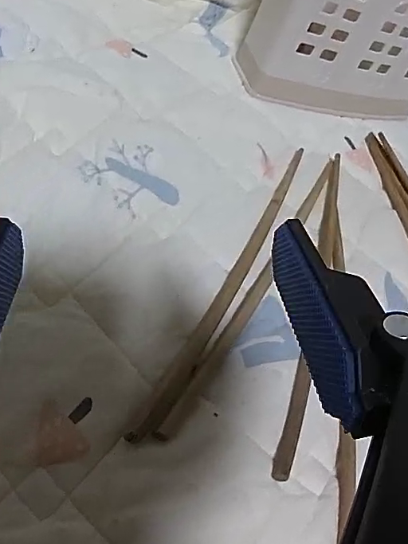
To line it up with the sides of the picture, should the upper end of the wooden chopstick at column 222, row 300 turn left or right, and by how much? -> Turn it left by 30 deg
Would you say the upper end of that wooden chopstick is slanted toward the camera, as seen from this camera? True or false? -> False
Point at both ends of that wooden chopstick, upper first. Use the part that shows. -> column 302, row 148 and column 132, row 442
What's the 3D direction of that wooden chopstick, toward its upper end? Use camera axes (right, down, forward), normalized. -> x=0.41, y=-0.65, z=0.64
